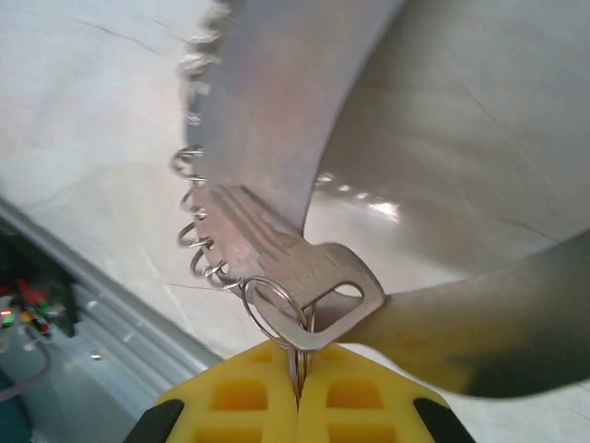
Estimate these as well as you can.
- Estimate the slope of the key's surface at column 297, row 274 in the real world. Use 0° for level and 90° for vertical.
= 62 degrees
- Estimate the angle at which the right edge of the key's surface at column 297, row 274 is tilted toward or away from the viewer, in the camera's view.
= Toward by 5 degrees
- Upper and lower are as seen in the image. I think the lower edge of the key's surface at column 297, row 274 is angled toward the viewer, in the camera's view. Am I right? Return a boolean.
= True
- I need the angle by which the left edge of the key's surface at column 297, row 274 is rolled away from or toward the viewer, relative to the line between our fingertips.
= Away by 5 degrees
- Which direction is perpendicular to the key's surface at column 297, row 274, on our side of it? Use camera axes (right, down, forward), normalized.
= [-0.09, -0.59, -0.80]
